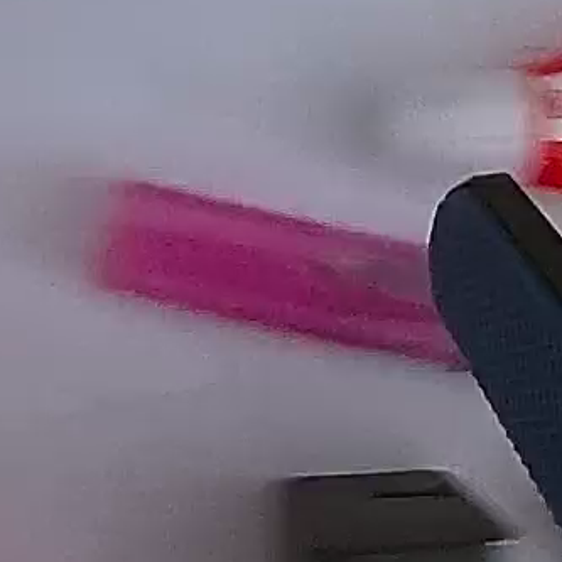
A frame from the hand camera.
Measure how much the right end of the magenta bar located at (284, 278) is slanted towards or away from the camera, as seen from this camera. 8° away from the camera
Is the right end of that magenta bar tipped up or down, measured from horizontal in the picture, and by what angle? 16° down
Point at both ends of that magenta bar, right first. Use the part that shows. (473, 326) and (96, 222)
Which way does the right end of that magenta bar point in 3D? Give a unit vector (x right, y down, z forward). (0.95, 0.29, 0.13)
